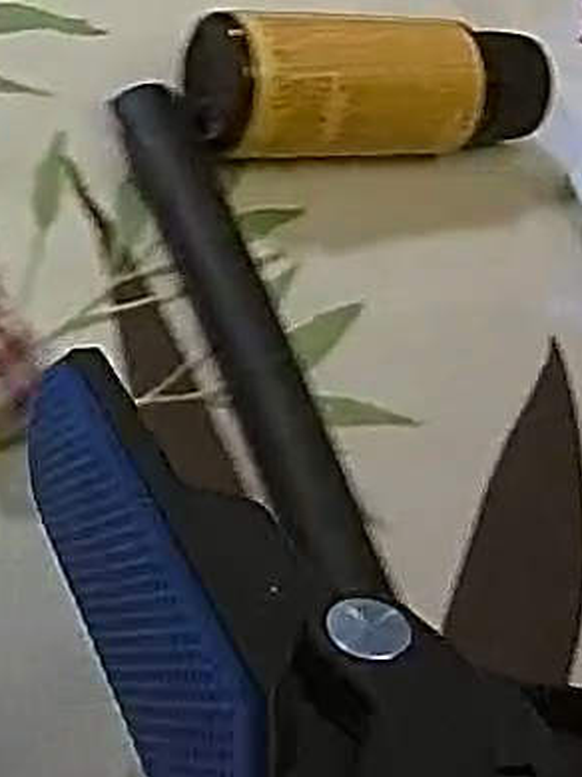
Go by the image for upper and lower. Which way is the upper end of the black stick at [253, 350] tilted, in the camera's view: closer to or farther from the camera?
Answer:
Farther from the camera
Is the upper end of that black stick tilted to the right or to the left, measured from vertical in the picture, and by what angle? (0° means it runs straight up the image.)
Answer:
23 degrees to the left
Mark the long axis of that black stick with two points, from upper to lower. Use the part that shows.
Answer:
[133, 89] and [356, 614]
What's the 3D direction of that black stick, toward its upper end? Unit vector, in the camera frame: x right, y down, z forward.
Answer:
(-0.40, -0.86, 0.32)
